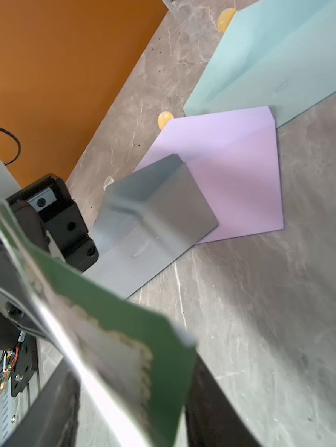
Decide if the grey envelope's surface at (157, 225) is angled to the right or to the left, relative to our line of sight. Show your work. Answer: Normal (right, down, forward): (-0.65, -0.42, -0.63)
Result: to the left
